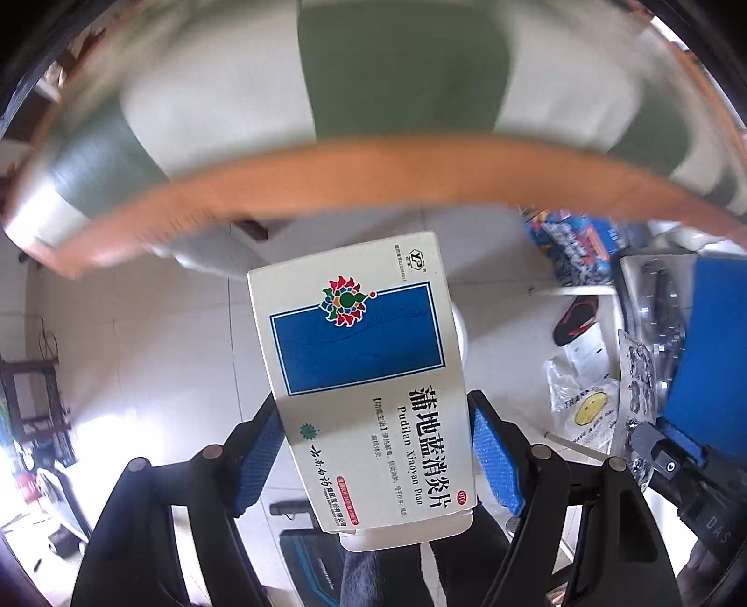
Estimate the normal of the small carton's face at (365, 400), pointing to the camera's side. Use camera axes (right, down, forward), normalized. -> x=-0.03, y=-0.04, z=-1.00
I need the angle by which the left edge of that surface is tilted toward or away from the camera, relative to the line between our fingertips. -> 3° away
